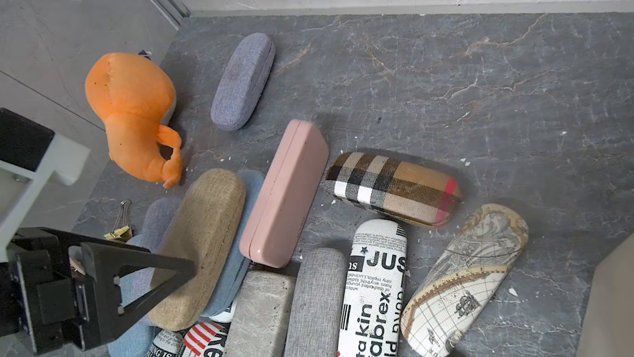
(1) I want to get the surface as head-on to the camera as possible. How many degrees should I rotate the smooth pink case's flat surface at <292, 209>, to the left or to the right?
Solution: turn it 57 degrees left
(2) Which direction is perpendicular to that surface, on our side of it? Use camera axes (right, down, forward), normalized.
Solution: x=0.85, y=0.20, z=-0.48
